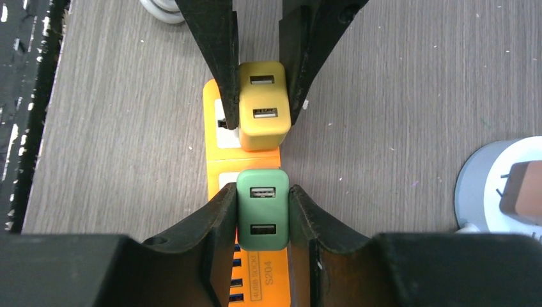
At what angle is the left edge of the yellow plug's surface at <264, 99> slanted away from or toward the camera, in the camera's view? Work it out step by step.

Normal (right, down, forward): (0.12, -0.17, -0.98)
Result: toward by 6 degrees

